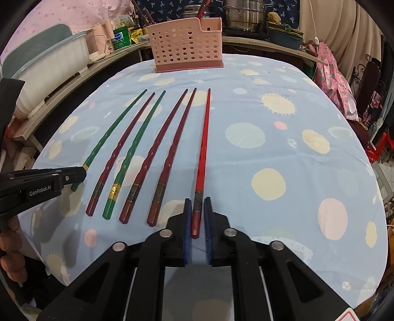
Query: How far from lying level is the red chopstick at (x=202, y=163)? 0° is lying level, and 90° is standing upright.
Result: 0°
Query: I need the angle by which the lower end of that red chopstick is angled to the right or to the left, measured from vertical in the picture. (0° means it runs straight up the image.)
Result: Left by 6°
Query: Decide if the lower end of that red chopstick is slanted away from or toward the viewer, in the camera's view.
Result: Toward
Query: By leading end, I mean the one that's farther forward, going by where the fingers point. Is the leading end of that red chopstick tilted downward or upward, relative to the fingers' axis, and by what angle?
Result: Up by 40°
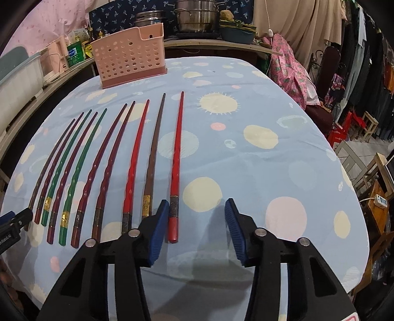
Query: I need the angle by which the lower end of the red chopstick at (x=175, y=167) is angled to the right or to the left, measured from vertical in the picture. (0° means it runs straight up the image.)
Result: Left by 4°
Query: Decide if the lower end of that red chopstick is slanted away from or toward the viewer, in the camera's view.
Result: Toward
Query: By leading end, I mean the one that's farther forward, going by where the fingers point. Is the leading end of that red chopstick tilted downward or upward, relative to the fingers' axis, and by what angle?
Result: Up by 38°
